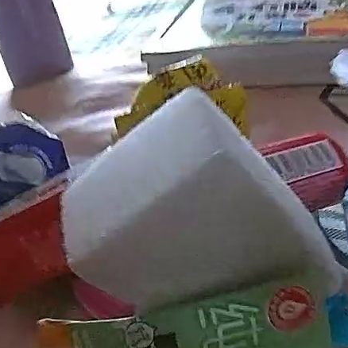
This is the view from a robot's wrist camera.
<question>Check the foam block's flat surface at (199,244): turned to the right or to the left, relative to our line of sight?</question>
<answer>Right.</answer>
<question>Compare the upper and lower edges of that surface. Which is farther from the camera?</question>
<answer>Lower.</answer>
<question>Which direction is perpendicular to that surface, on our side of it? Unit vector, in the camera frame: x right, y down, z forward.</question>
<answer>[0.18, 0.56, -0.81]</answer>
